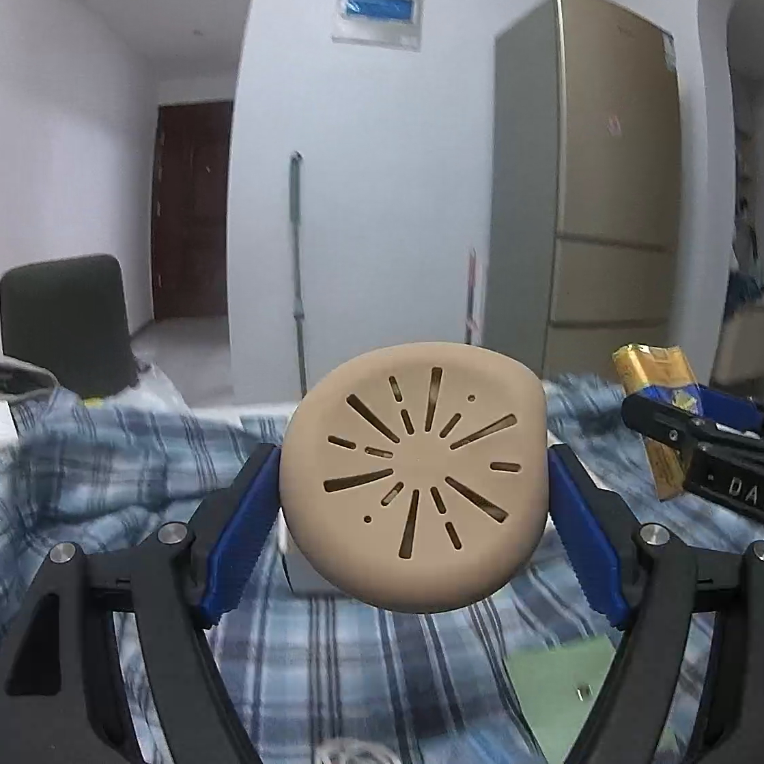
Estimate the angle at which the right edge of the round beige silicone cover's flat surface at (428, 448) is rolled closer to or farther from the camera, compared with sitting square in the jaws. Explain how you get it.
Normal (right, down, forward): (-0.07, -0.54, -0.84)
Line between the fingertips: (1.00, 0.01, -0.06)
Result: closer by 1°

